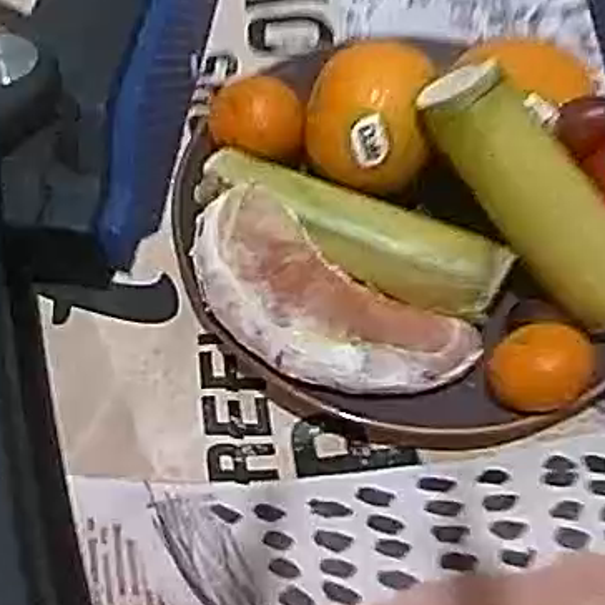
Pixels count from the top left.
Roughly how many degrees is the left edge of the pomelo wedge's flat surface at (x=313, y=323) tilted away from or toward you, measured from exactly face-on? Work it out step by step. Normal (right, down, forward): [0.33, -0.30, -0.89]
Result: toward by 21 deg
